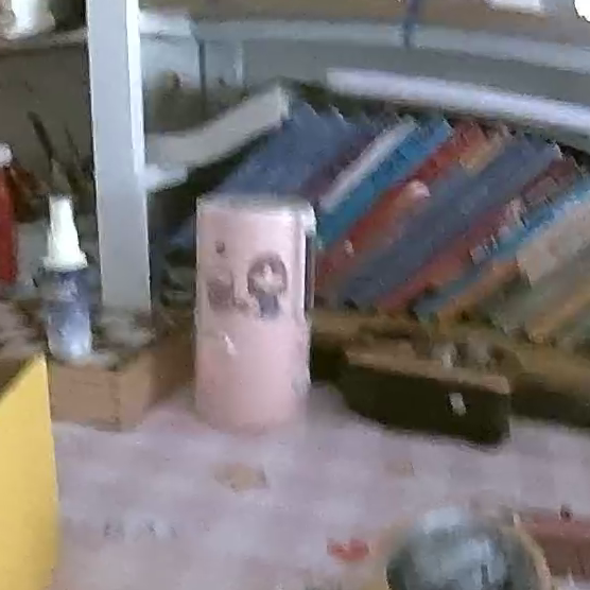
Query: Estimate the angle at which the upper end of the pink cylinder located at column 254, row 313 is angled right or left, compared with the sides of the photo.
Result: 1 degree right
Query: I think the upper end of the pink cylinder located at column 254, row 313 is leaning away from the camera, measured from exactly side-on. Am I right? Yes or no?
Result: no
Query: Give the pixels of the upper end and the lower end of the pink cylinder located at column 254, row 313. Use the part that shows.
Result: column 256, row 195 and column 252, row 432
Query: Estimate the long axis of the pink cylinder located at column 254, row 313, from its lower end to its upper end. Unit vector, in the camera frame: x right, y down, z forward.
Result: [0.04, -0.98, -0.22]
